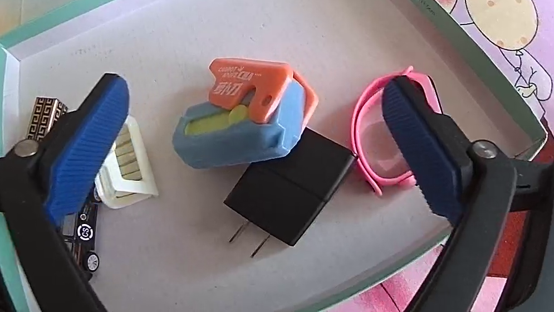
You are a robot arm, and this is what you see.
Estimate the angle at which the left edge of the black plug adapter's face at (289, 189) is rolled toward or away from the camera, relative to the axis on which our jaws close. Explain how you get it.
Normal (right, down, forward): x=-0.15, y=-0.16, z=-0.98
Line between the fingertips: x=1.00, y=-0.02, z=0.07
Result: Away by 12°
